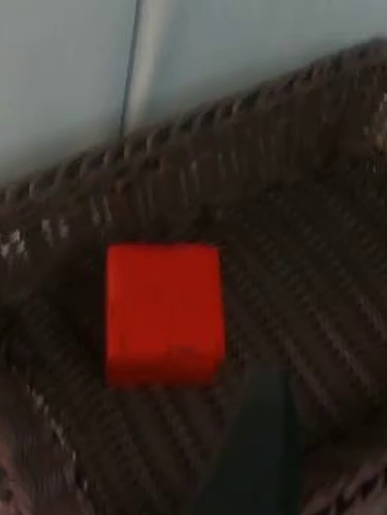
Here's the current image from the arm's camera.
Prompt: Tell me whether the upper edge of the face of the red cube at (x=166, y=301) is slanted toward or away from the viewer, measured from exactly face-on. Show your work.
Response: Normal (right, down, forward): [0.12, -0.38, -0.92]
Result: away from the viewer

